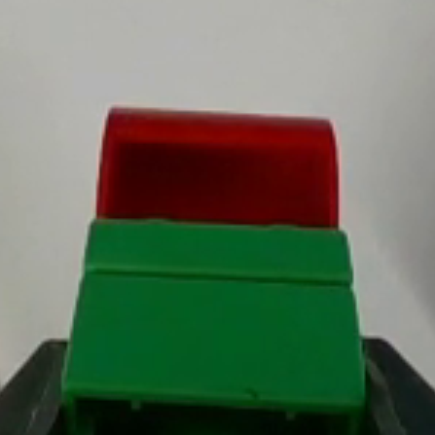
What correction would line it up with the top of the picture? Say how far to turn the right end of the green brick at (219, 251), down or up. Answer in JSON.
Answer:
{"turn": "up", "degrees": 3}
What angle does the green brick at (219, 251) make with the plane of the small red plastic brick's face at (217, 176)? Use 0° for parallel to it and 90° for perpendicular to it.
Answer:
0 deg.
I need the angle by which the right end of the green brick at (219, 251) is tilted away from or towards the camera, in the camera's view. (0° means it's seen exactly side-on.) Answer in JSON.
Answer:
{"direction": "towards", "degrees": 2}
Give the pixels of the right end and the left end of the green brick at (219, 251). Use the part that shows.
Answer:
(352, 258) and (86, 245)
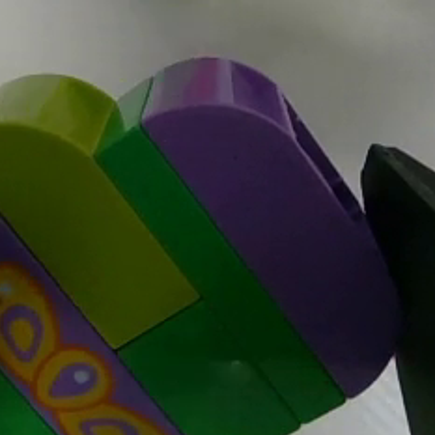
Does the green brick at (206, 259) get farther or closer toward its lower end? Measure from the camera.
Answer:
Farther.
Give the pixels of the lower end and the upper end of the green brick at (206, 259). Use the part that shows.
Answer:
(326, 416) and (98, 115)
